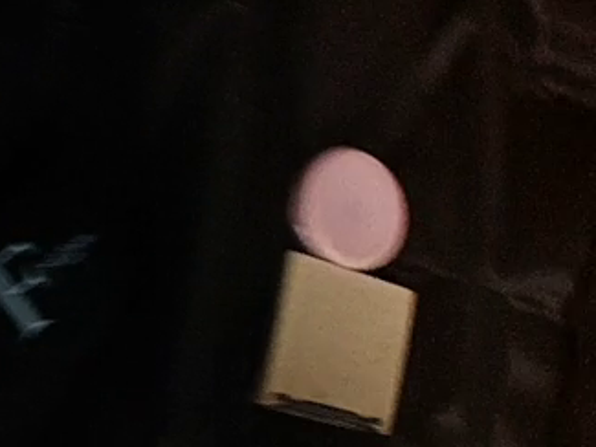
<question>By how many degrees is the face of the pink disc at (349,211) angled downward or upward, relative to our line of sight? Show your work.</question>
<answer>Normal (right, down, forward): x=0.38, y=-0.20, z=-0.90
Result: upward by 14°</answer>
